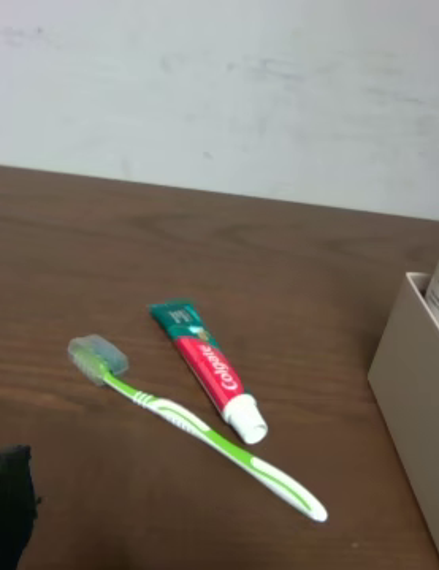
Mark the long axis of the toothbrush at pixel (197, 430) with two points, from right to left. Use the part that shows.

(328, 514) and (67, 346)

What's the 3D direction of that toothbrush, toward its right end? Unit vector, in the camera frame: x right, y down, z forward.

(0.80, 0.41, -0.44)

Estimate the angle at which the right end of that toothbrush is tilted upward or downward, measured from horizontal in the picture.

33° down.

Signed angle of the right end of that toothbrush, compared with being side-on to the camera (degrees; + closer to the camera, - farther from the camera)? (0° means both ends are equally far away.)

22

